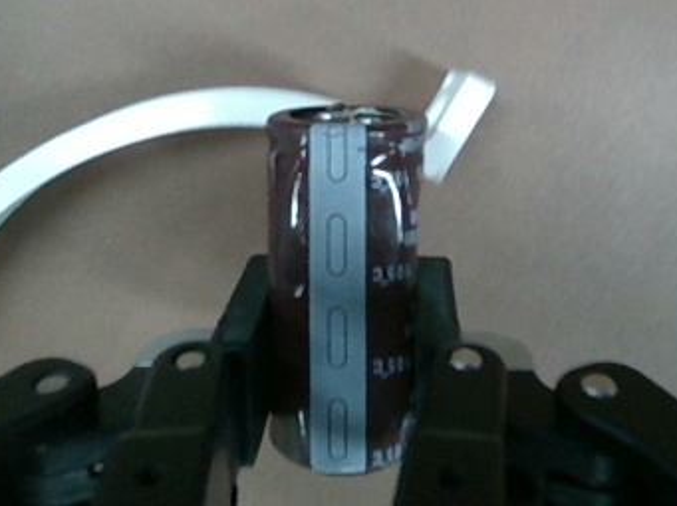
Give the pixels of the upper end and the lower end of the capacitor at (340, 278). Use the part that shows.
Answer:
(341, 106) and (338, 474)
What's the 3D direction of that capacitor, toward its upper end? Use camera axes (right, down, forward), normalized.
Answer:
(0.00, -0.95, -0.32)
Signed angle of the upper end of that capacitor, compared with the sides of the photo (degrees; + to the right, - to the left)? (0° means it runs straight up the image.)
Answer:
0
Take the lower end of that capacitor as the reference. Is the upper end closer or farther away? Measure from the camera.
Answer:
Closer
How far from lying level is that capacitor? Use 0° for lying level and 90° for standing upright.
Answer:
2°
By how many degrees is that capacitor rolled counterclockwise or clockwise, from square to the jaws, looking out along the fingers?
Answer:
Clockwise by 2°
